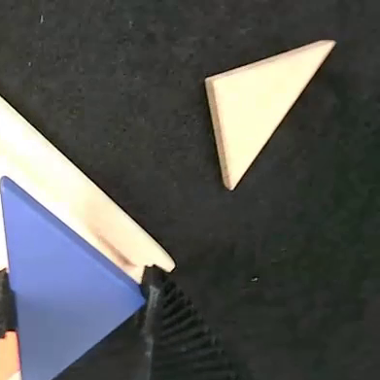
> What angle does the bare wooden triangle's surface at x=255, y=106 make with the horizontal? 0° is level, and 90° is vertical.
1 degree
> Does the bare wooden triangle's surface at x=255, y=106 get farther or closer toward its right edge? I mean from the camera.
Farther
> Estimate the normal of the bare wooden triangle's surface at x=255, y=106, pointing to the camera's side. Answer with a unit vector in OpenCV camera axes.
x=0.30, y=0.28, z=-0.91
